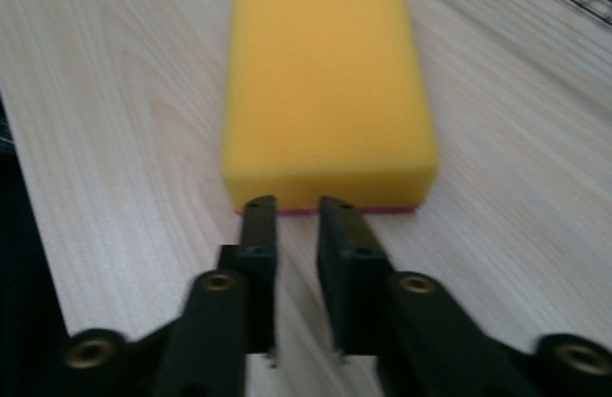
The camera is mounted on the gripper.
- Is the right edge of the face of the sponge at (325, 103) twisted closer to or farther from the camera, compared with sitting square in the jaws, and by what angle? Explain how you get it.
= Normal (right, down, forward): x=-0.03, y=-0.40, z=-0.92
Line between the fingertips: x=0.99, y=0.01, z=0.13
Result: 8 degrees closer.
